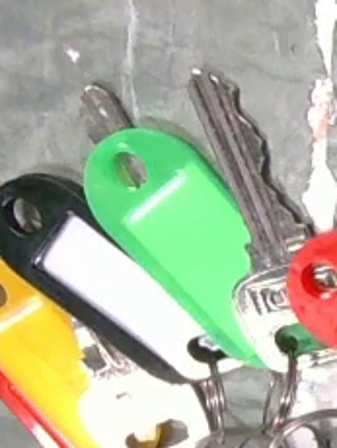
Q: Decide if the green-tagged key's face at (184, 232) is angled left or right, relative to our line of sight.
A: left
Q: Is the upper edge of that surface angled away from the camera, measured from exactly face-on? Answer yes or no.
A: no
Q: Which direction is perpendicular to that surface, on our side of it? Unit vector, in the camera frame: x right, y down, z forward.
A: (-0.41, 0.28, -0.87)
